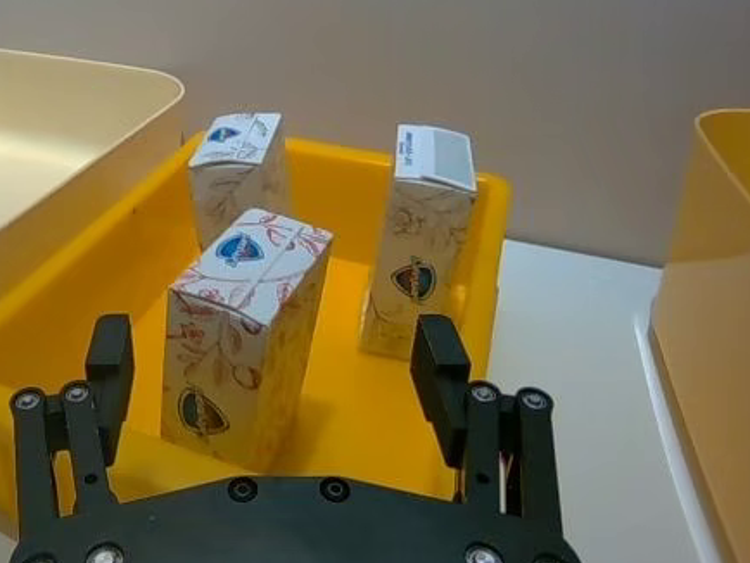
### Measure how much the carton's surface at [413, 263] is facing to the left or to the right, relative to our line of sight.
left by 6 degrees

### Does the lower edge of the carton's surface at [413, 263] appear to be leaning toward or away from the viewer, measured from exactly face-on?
away

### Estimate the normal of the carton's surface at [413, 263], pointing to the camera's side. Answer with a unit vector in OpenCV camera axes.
x=-0.14, y=0.55, z=-0.82

